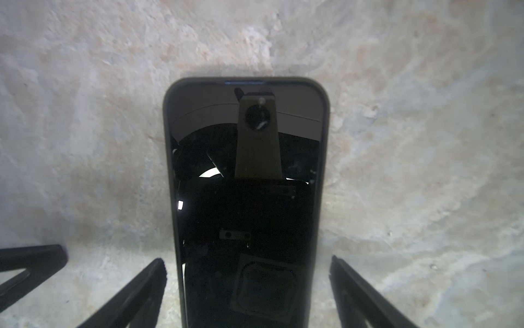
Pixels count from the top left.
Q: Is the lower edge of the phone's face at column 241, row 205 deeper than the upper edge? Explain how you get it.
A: Normal (right, down, forward): [0.03, 0.20, -0.98]
Result: yes
